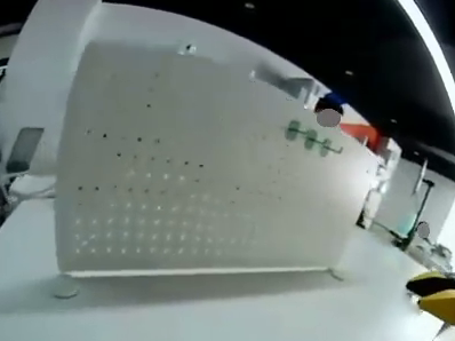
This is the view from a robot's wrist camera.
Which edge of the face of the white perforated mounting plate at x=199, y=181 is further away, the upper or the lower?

The lower edge.

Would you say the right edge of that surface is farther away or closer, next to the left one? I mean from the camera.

Farther away.

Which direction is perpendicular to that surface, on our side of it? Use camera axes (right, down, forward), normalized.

[0.45, 0.21, -0.87]

